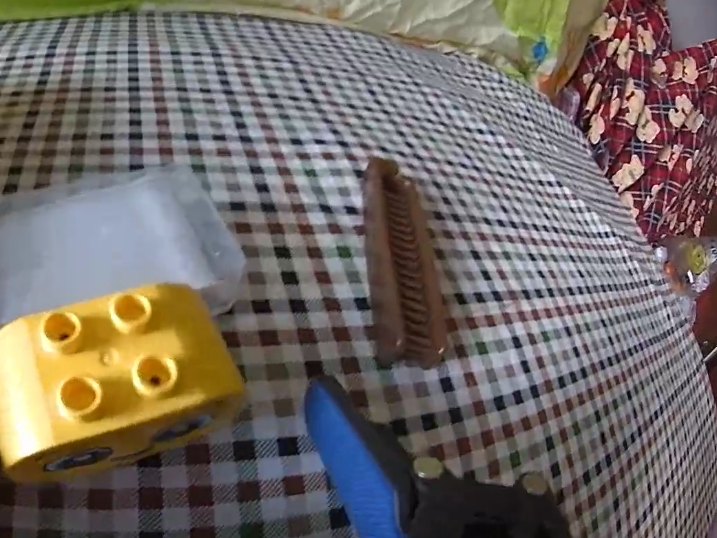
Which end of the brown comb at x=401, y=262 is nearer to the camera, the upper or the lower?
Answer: the lower end
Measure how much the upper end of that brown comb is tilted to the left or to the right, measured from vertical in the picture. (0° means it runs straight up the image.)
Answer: to the left by 10 degrees
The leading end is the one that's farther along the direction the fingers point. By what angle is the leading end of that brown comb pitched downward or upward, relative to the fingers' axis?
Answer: upward by 40 degrees
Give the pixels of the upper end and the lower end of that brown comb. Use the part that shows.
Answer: x=377, y=156 and x=415, y=370
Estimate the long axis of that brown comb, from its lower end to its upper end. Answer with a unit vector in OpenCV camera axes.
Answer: (-0.09, -0.81, 0.58)
